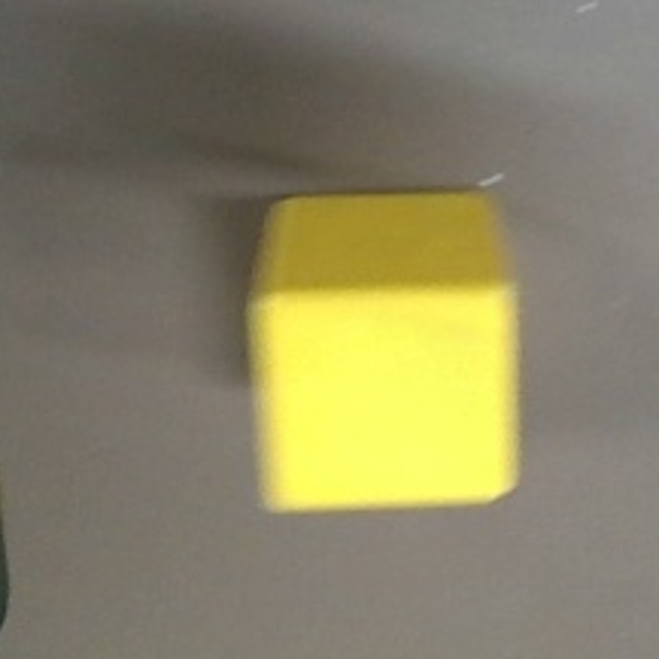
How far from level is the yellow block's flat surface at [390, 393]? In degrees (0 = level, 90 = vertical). 2°
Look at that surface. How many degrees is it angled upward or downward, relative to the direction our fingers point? 8° down
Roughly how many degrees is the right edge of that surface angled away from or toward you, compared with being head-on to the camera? 1° toward
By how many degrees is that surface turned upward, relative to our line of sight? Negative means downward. -31
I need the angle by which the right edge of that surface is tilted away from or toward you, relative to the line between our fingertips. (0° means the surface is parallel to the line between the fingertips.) 0°
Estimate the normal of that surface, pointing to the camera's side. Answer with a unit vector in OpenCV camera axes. (-0.06, 0.47, -0.88)
